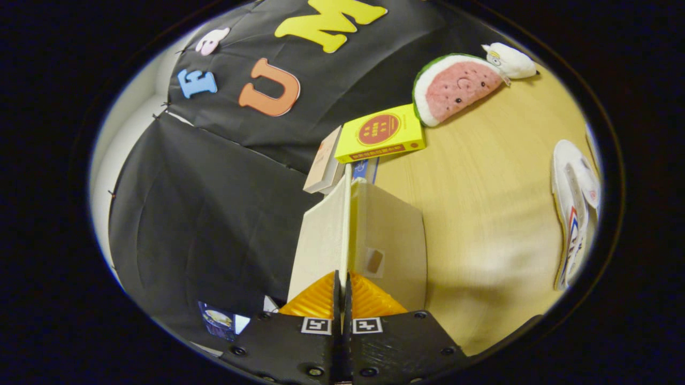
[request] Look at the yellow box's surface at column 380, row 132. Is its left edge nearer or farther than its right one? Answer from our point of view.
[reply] Farther.
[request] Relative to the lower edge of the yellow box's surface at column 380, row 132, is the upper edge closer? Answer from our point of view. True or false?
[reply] False.
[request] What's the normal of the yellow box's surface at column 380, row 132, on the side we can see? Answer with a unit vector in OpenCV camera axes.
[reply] (-0.59, -0.33, -0.74)
